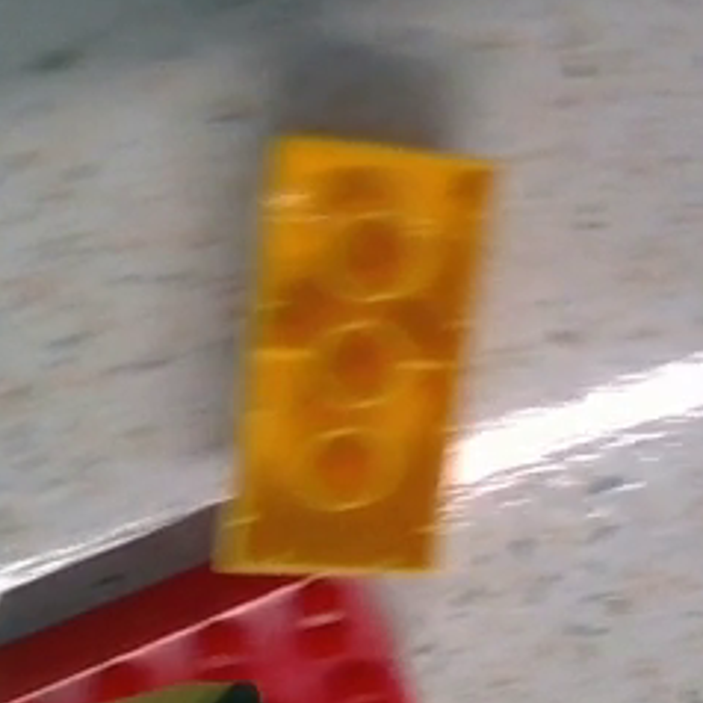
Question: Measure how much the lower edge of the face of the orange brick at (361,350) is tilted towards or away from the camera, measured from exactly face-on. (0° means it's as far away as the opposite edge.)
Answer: 16° away.

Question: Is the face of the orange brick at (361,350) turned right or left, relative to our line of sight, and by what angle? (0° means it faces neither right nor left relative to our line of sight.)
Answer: 5° right.

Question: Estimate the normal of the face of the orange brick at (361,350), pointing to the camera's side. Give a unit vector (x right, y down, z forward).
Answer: [0.07, 0.28, -0.96]

